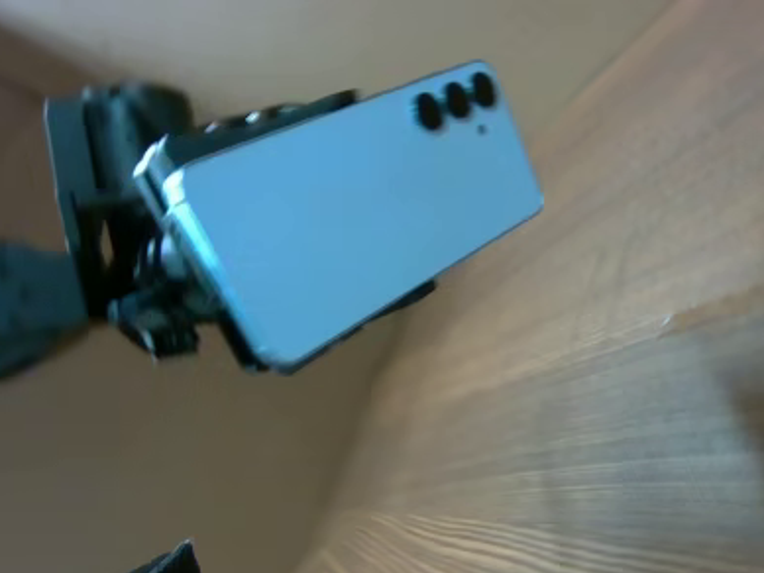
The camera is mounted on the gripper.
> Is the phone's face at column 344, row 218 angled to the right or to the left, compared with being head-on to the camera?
right
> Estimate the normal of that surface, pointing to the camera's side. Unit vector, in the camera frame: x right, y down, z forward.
[0.47, -0.14, -0.87]
